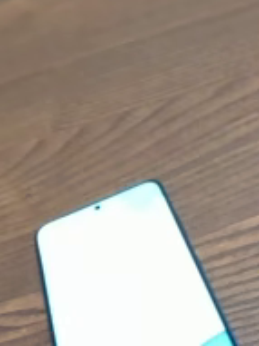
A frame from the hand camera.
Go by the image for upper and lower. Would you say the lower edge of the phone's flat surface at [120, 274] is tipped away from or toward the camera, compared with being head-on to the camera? Toward.
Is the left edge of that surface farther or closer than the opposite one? Farther.
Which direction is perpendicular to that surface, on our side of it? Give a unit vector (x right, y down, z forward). (-0.29, -0.68, -0.67)
